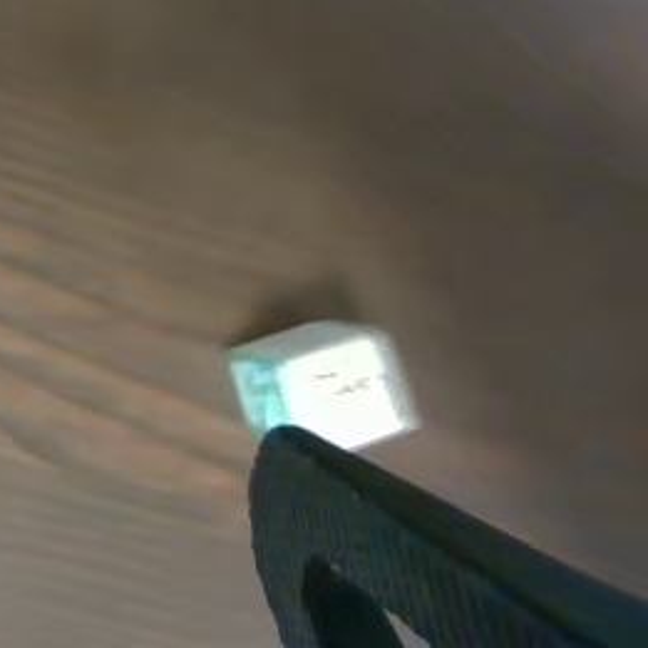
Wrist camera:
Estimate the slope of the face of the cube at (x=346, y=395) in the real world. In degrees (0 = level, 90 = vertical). 1°.
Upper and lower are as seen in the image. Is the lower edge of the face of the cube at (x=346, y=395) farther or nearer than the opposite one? Farther.
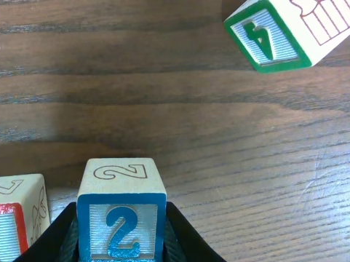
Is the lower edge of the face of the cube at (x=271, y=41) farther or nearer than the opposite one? Farther.
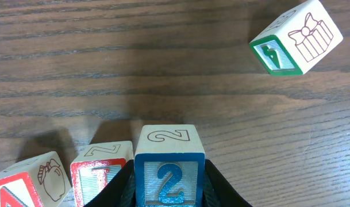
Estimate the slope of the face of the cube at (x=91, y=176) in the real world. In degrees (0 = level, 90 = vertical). 0°.
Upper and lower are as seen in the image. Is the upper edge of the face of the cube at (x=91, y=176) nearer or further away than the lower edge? Nearer.
